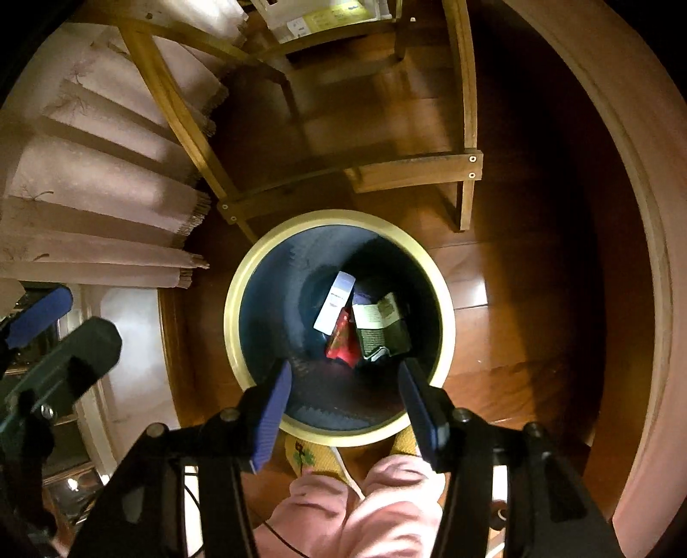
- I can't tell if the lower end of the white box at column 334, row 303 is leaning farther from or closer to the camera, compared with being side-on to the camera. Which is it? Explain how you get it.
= Ends: lower column 321, row 332; upper column 348, row 273
Axis, upper to lower (right, down, forward): (-0.42, 0.91, 0.08)
Result: farther
